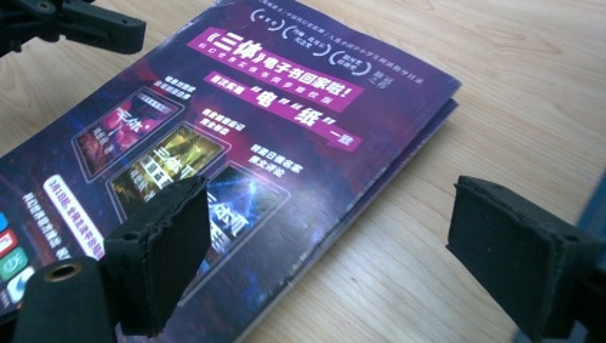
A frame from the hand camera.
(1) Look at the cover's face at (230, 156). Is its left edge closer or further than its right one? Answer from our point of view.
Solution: Further.
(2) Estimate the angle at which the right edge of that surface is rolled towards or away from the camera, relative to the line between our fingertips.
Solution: Towards the camera by 8°.
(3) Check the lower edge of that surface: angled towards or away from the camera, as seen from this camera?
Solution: Towards the camera.
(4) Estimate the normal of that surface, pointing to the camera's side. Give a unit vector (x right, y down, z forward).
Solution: (-0.12, -0.48, -0.87)
